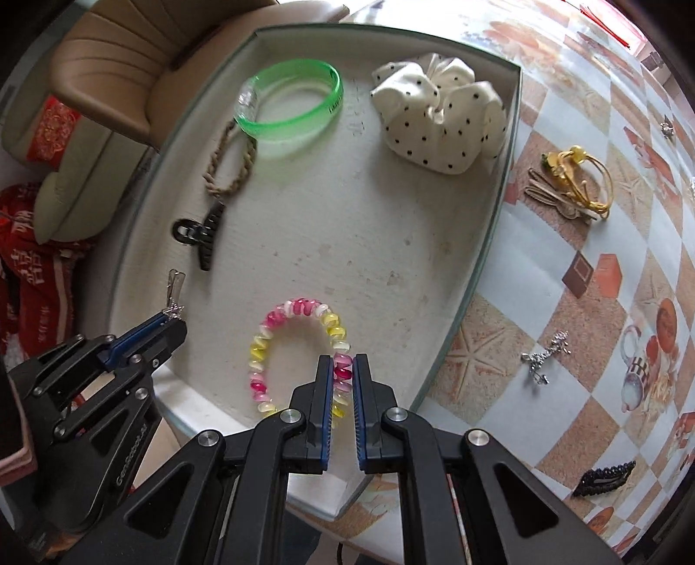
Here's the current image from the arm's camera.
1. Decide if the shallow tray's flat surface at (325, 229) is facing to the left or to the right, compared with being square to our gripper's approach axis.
Left.
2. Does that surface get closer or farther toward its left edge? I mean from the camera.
Farther.
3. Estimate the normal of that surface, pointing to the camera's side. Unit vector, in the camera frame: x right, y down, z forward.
[-0.17, -0.06, -0.98]
